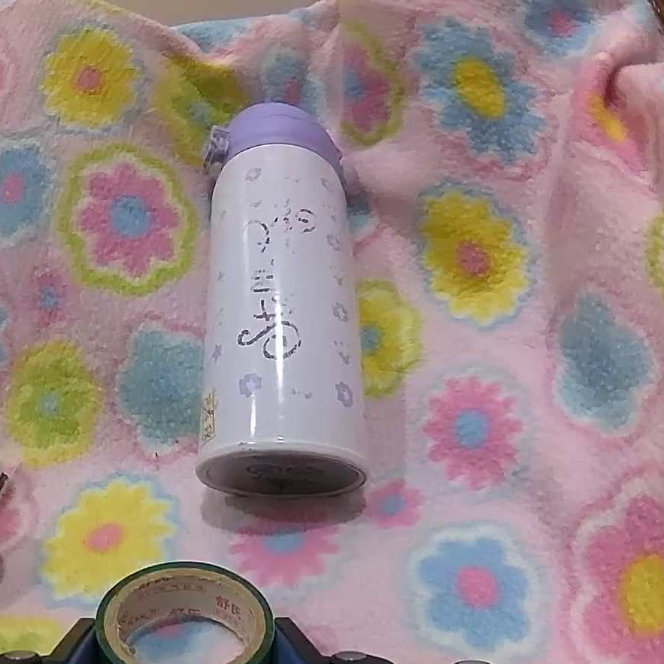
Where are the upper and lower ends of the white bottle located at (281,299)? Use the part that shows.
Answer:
(274,102) and (280,498)
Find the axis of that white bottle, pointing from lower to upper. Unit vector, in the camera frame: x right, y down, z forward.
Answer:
(-0.03, -0.85, 0.53)
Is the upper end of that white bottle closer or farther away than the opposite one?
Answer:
Farther away
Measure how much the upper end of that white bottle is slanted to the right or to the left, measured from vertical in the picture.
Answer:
To the left by 1°
